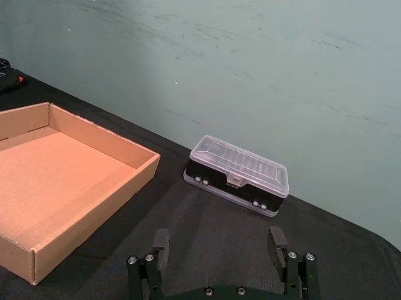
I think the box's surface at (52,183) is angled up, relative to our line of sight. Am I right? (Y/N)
Y

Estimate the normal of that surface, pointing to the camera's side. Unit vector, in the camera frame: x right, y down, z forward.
x=0.31, y=-0.84, z=-0.44

